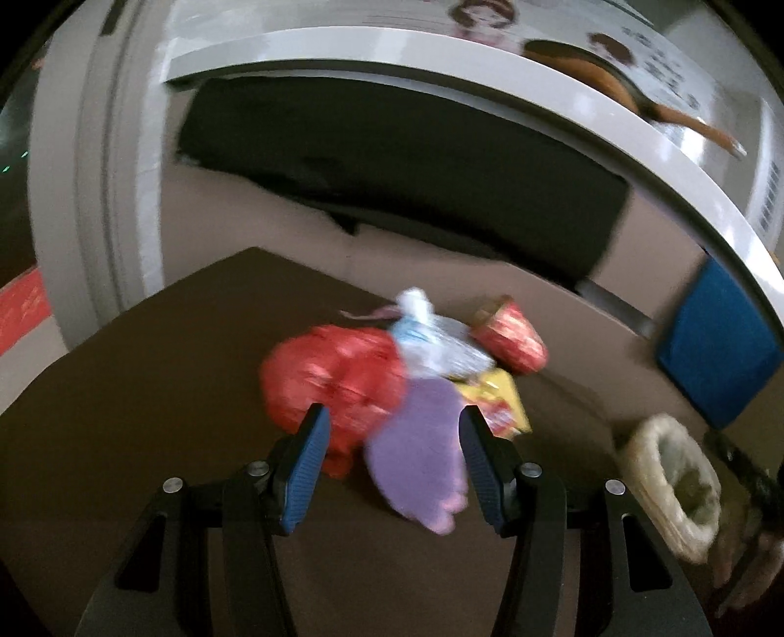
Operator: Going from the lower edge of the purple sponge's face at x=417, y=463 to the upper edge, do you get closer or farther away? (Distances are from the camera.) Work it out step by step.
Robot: Normal (right, down, forward): x=-0.30, y=-0.59, z=-0.75
Result: farther away
